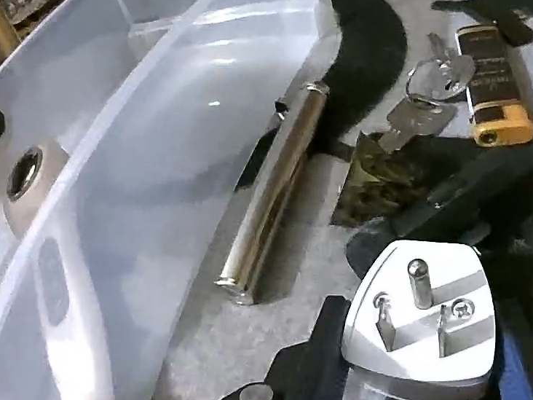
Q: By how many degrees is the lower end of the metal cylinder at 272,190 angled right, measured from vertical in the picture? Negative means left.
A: -21
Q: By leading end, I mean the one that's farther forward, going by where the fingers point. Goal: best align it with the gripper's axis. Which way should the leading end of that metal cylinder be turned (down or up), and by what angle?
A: Turn it down by 40°.
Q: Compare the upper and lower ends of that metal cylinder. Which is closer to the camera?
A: The lower end.
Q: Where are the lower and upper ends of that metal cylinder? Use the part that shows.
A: 233,301 and 318,81
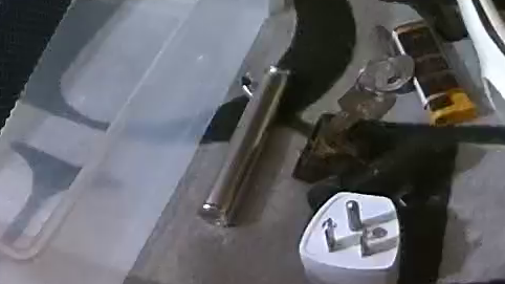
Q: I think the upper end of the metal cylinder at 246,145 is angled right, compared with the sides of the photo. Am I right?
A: Yes.
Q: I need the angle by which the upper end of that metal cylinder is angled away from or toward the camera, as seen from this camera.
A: Away from the camera by 36°.
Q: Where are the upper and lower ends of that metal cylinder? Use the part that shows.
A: 279,67 and 213,223
